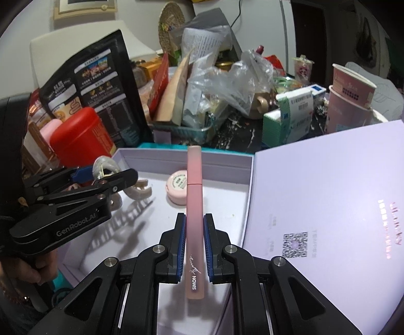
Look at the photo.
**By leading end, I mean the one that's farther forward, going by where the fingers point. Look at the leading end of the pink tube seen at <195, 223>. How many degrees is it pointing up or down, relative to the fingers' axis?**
43° up

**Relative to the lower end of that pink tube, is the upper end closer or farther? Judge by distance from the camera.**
Farther

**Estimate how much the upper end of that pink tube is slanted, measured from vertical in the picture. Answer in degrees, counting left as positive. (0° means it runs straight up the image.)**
0

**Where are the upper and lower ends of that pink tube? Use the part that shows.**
<194, 145> and <195, 299>

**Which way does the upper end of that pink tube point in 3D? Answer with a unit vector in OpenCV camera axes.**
[-0.03, -0.82, 0.57]

